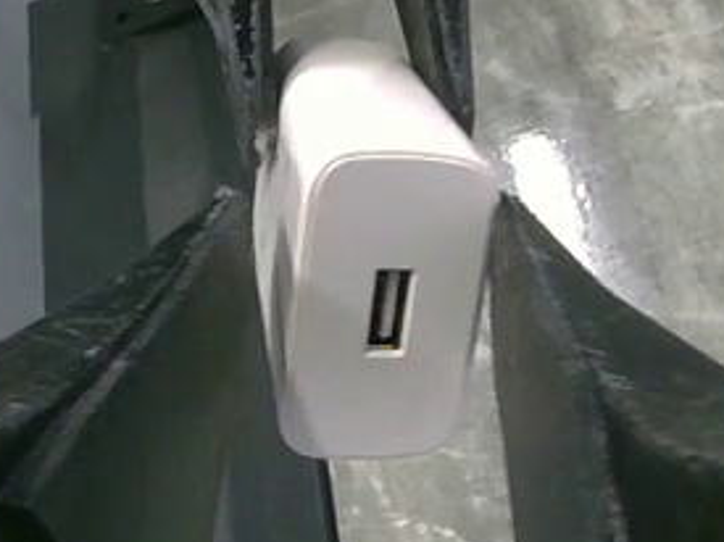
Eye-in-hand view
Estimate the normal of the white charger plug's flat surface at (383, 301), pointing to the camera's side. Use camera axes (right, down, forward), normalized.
x=0.11, y=0.52, z=-0.84
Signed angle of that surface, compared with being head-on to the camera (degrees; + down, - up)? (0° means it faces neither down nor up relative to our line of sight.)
33
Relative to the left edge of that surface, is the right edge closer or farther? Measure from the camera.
Farther.
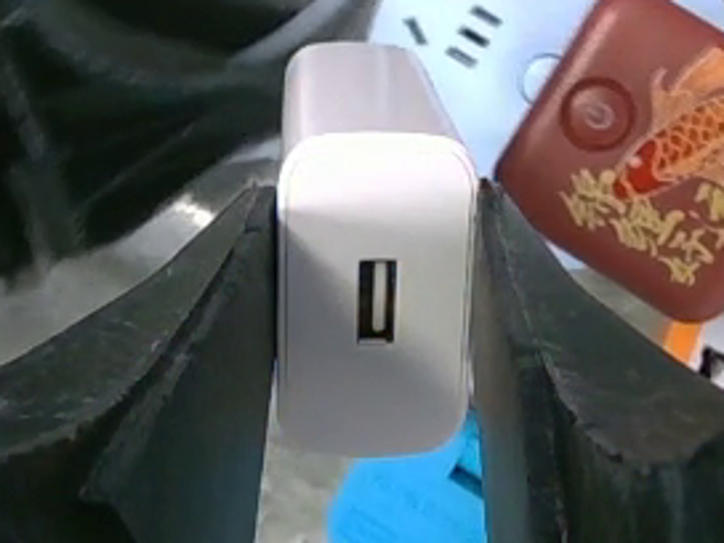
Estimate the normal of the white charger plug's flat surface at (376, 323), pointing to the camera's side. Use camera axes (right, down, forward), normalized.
x=0.03, y=0.40, z=-0.92
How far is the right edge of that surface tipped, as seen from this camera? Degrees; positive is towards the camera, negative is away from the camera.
-3
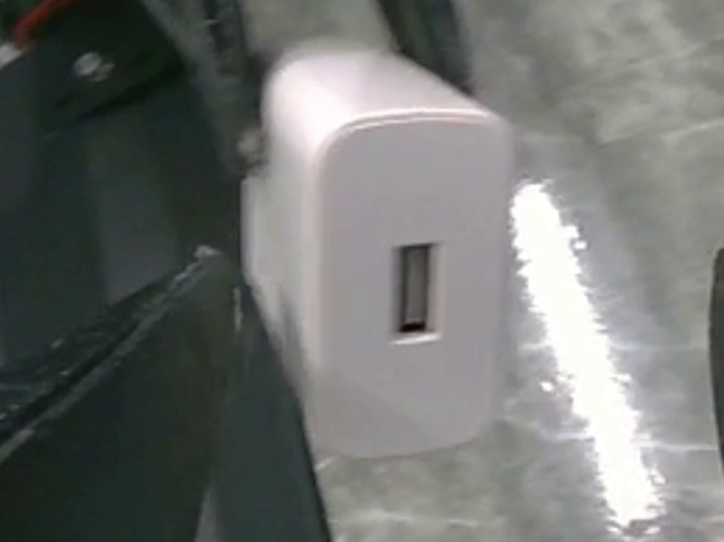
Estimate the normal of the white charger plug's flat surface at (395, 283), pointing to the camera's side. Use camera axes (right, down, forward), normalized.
x=0.18, y=0.42, z=-0.89
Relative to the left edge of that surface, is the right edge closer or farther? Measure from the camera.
Farther.
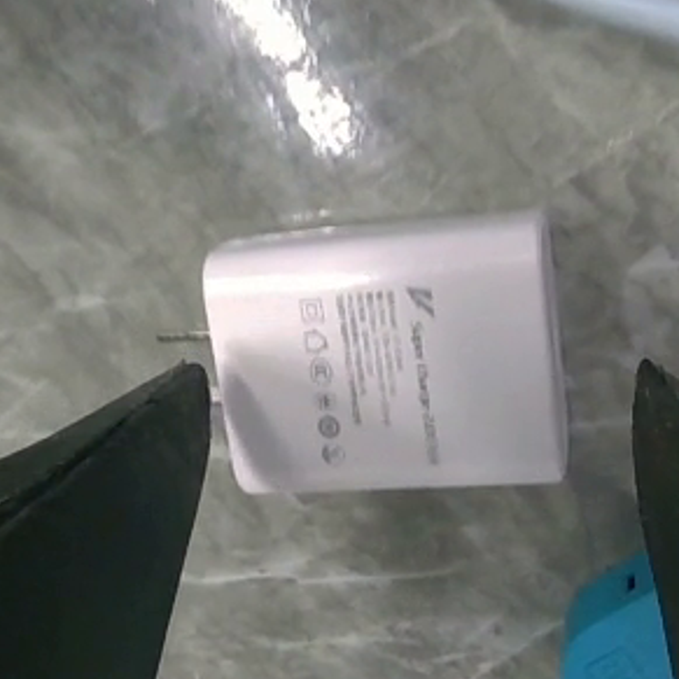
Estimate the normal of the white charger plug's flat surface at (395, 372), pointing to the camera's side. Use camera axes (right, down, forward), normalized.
x=-0.27, y=0.26, z=-0.93
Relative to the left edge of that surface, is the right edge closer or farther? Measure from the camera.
Closer.
